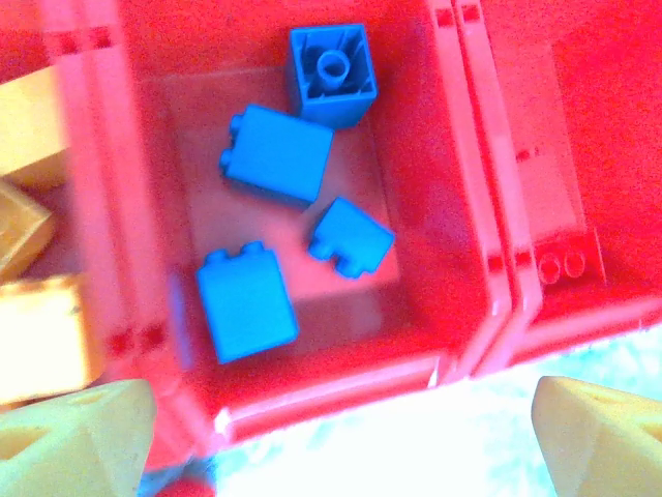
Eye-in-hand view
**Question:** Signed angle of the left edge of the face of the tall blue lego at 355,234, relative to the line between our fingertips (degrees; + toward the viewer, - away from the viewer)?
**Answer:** 10

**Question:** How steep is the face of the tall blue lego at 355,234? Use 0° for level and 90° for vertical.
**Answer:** 4°

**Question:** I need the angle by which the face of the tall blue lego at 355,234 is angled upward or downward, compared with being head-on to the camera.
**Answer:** Up by 6°

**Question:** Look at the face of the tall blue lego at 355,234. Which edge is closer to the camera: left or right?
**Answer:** Left

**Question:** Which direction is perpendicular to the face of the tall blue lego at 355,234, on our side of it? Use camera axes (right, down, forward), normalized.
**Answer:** x=0.15, y=-0.07, z=-0.99

